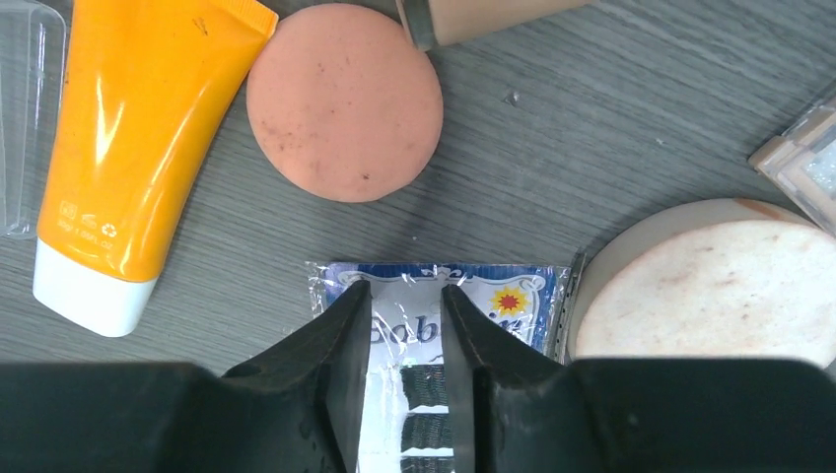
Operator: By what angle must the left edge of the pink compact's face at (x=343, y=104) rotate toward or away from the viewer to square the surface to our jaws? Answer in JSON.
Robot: {"turn": "toward", "degrees": 1}
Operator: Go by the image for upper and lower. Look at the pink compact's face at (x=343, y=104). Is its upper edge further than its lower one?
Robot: No
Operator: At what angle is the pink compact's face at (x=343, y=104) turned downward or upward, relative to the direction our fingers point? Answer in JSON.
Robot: {"direction": "up", "degrees": 22}
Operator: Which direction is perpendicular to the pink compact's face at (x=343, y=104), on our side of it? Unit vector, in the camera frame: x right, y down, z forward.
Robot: [-0.01, 0.46, -0.89]
